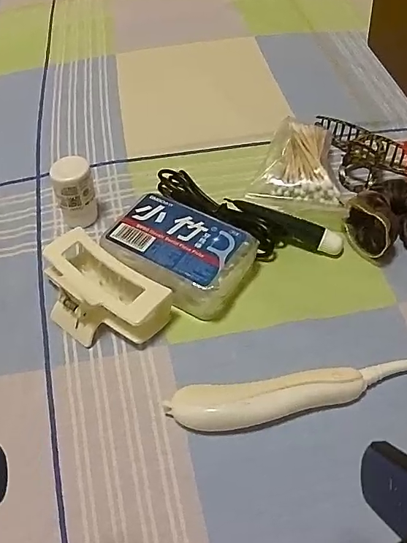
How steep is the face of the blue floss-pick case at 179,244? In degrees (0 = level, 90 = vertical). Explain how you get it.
Normal (right, down, forward): x=-0.03, y=-0.62, z=-0.78
Up: x=-0.02, y=-0.61, z=-0.79
Result: 1°.
